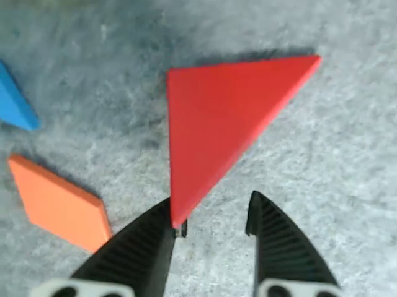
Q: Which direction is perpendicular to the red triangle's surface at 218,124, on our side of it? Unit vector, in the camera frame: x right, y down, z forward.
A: (-0.13, -0.30, -0.94)
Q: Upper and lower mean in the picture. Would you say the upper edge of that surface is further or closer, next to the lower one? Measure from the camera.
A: further
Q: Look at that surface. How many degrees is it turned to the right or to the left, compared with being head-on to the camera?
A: 4 deg left
